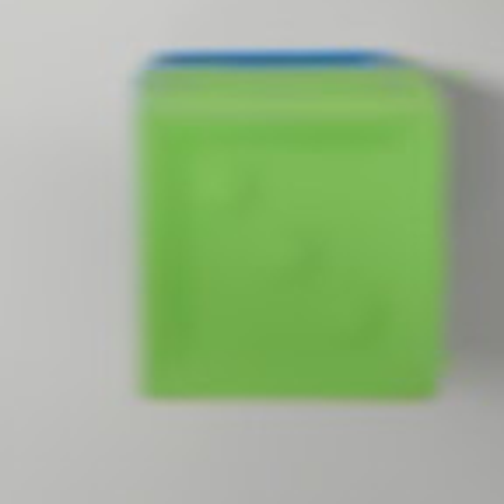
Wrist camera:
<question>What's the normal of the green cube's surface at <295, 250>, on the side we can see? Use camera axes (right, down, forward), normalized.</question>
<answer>[-0.01, 0.19, -0.98]</answer>
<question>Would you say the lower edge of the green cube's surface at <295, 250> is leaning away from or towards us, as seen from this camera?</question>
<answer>Away</answer>
